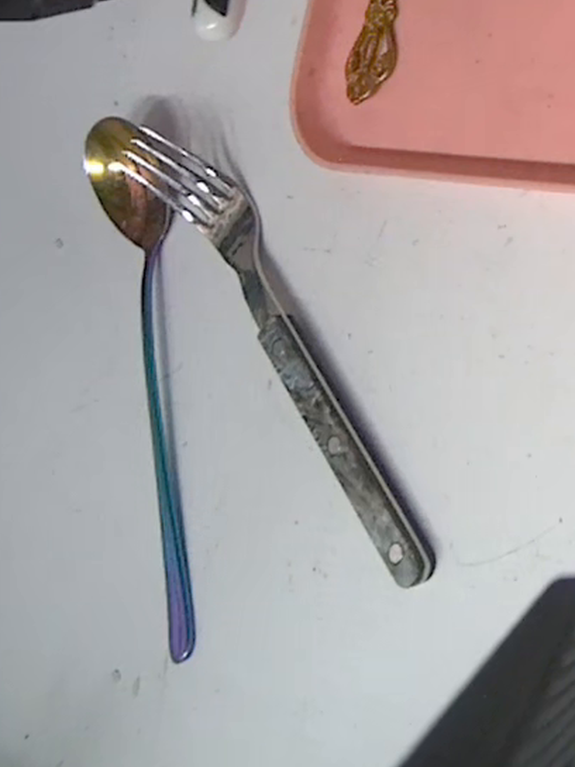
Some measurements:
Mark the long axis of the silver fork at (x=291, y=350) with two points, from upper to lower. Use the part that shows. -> (x=162, y=108) and (x=417, y=586)
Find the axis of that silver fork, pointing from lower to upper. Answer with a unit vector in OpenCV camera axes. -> x=-0.40, y=-0.72, z=0.56
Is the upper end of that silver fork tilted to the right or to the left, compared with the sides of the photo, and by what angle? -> 28 degrees to the left
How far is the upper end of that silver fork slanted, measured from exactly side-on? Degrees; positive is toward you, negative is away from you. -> -38
